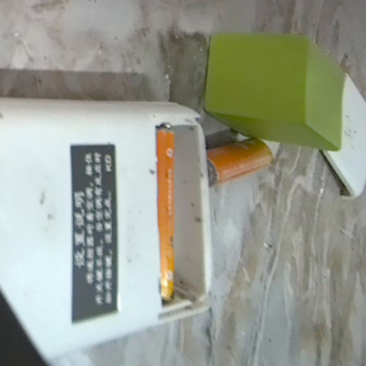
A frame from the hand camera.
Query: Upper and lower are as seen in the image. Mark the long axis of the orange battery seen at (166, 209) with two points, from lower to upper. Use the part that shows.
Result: (167, 301) and (164, 126)
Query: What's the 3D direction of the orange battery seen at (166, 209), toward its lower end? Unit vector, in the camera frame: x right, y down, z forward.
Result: x=-0.08, y=0.98, z=0.16
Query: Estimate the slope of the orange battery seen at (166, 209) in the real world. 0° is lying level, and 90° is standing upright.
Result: 1°
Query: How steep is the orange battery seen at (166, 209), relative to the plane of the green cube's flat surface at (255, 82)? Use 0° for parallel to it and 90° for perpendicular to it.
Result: 16°
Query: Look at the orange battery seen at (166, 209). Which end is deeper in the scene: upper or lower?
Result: the lower end
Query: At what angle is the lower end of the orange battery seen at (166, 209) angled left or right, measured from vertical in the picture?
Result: 1° right
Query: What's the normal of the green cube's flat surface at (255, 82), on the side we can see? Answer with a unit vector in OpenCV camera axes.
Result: x=-0.42, y=-0.18, z=-0.89
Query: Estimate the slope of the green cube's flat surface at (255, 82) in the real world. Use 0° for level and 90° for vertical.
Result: 90°
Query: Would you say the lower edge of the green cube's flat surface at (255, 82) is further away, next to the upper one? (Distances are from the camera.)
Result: no
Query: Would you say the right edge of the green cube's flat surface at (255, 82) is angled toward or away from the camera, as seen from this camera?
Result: toward the camera
